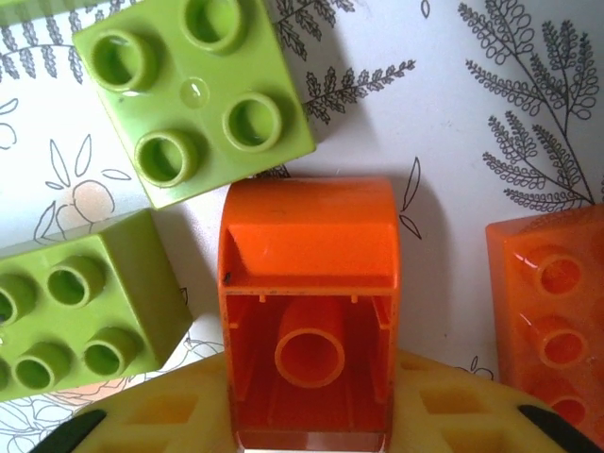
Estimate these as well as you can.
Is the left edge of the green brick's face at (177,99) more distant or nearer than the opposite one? More distant
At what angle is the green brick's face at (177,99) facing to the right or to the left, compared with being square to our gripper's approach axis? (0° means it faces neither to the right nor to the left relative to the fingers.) Left by 5 degrees
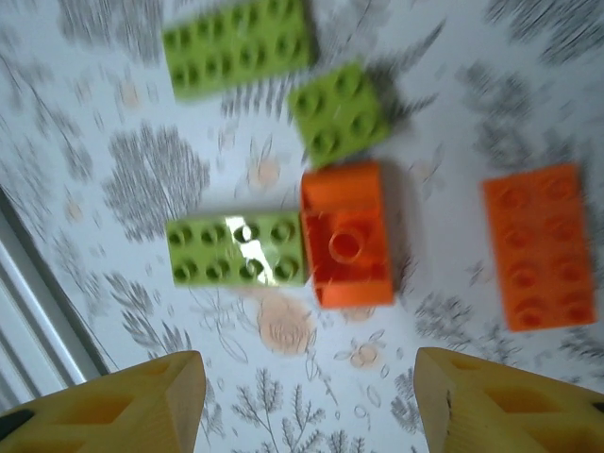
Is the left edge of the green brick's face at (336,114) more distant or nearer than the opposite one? More distant
